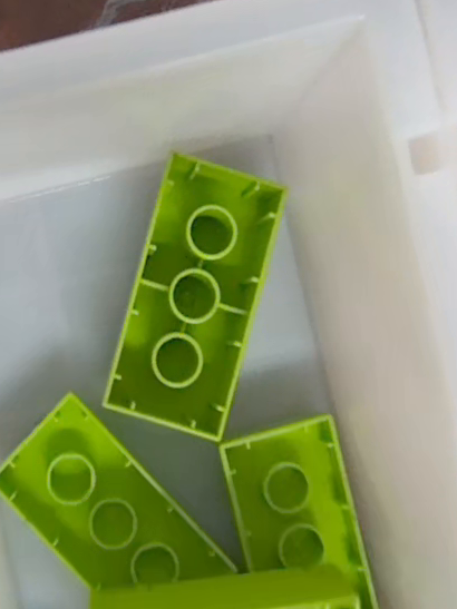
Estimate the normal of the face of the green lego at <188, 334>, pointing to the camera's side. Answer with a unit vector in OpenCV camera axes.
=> x=0.15, y=-0.08, z=-0.99
